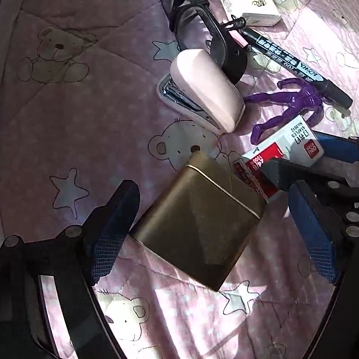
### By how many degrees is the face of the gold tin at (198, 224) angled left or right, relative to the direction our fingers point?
20 degrees right

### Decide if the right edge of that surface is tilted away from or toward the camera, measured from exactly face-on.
away from the camera

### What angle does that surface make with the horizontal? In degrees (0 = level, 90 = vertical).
7 degrees

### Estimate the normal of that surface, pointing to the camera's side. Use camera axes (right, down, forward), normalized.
[0.16, -0.07, -0.98]

